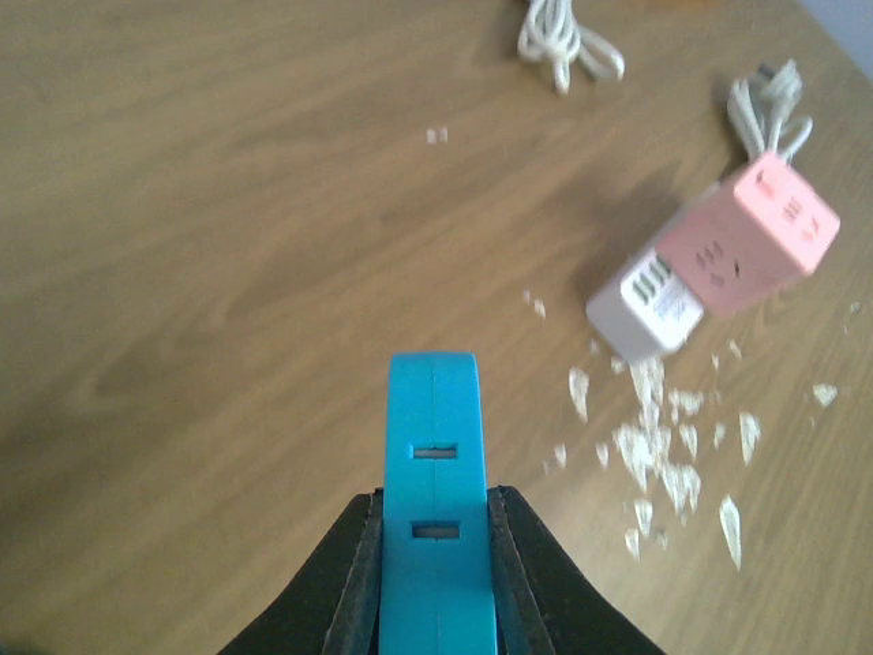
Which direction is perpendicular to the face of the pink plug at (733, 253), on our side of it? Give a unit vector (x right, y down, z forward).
[-0.65, 0.55, -0.52]
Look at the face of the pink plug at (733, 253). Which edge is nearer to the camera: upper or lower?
the upper edge
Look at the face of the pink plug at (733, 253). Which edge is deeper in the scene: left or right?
the left edge
